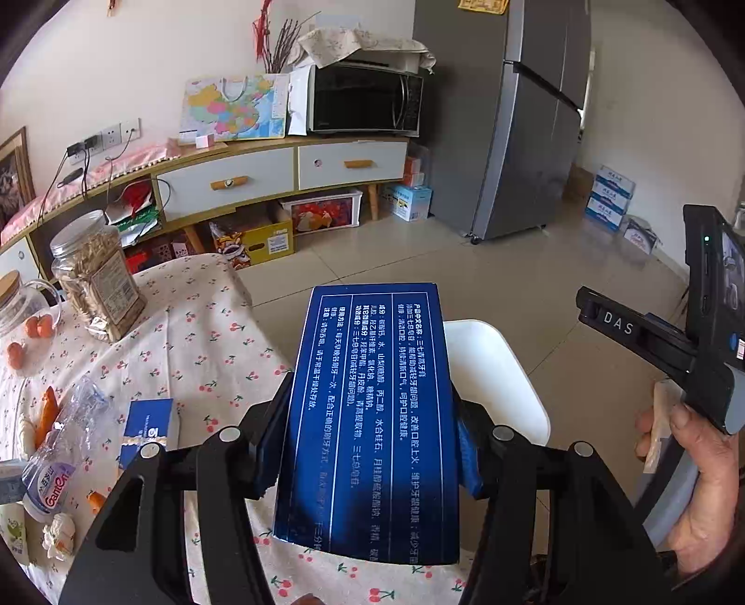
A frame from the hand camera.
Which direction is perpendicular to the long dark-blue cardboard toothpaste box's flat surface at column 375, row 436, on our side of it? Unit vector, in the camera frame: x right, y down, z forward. x=-0.05, y=-0.64, z=-0.76
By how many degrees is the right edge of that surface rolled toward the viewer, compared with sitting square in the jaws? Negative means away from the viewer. 5
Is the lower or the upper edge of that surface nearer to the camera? Lower
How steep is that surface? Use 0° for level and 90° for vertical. 12°
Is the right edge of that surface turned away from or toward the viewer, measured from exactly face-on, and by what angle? Toward by 2°
